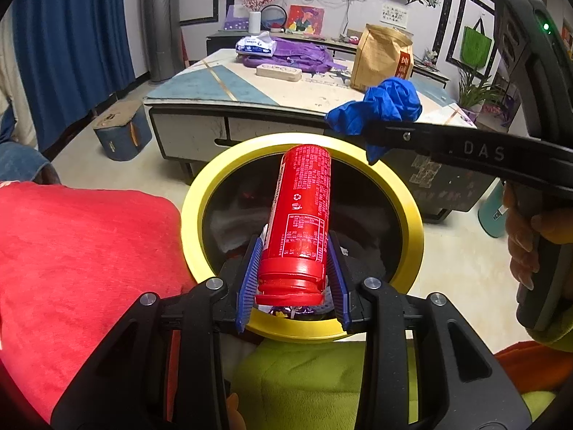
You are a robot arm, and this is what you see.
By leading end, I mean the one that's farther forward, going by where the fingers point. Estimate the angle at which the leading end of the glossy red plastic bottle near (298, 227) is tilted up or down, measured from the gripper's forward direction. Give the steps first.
Ends: upper (309, 144); lower (287, 309)
Axis, lower to upper (right, down, forward): [0.15, -0.91, 0.39]
Fingers: [0.01, -0.37, 0.93]
Result: up by 44 deg
